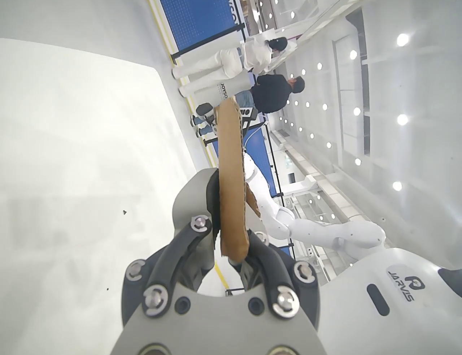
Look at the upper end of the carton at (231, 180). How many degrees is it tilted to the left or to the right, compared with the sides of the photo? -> 2° left
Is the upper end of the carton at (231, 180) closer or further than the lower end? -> further
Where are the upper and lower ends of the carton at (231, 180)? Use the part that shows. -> (228, 97) and (234, 263)
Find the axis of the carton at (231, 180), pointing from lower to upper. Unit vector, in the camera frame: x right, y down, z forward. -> x=-0.04, y=-0.94, z=0.33
